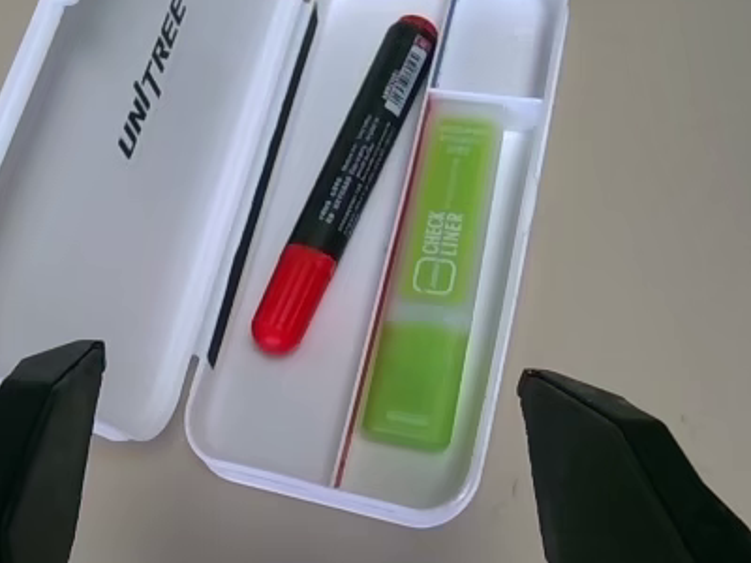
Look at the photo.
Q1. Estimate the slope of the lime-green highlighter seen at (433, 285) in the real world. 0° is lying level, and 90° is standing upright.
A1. 2°.

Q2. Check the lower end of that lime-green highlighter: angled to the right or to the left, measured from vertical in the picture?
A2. Left.

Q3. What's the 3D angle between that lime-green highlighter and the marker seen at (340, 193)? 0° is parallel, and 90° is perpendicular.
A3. 12°.

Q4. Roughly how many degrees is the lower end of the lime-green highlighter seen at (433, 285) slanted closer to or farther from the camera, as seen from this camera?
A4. Closer by 23°.

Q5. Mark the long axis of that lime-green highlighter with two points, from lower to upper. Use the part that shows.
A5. (402, 445) and (465, 115)

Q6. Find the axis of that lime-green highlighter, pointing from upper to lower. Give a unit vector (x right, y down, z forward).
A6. (-0.19, 0.91, -0.36)

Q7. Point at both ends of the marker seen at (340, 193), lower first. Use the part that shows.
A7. (265, 351) and (423, 17)

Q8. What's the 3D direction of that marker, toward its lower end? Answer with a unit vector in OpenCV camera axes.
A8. (-0.38, 0.86, -0.34)

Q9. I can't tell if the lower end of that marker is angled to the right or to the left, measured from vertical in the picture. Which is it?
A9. Left.

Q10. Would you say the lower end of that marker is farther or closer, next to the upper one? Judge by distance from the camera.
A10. Closer.

